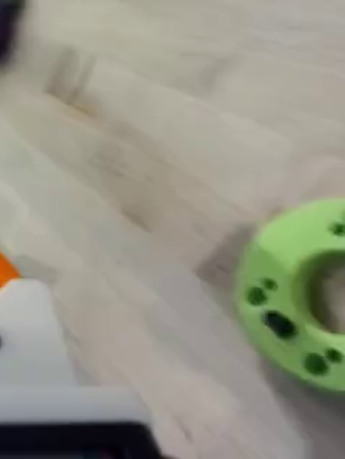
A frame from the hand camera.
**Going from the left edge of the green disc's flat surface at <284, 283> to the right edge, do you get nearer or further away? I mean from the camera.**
nearer

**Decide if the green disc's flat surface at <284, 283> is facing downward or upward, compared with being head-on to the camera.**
up

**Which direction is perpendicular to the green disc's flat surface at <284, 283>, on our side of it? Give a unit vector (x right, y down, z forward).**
(-0.56, -0.23, -0.80)

